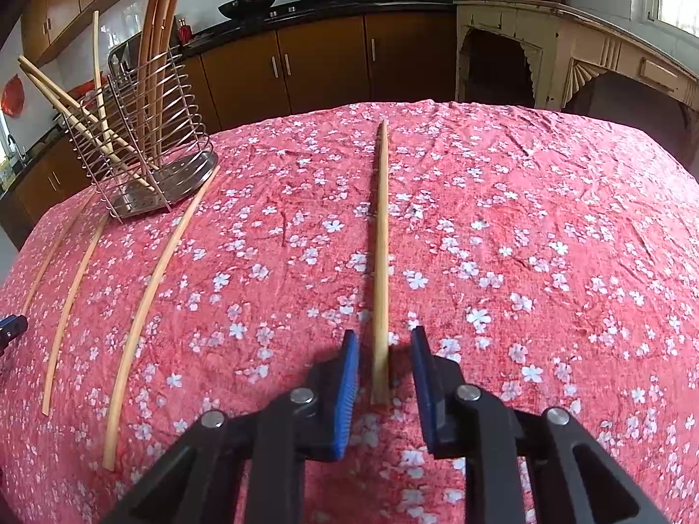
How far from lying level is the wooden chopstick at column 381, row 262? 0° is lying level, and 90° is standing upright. 0 degrees
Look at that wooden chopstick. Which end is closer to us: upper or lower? lower
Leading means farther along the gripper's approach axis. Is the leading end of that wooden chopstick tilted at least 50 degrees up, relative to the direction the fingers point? no
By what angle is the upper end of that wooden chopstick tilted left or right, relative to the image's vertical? right by 1 degree
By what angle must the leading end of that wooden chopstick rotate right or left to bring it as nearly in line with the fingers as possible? 0 degrees
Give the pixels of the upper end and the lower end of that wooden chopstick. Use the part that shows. column 384, row 119 and column 379, row 404
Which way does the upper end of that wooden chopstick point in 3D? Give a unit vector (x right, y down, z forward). [0.08, -0.76, 0.65]
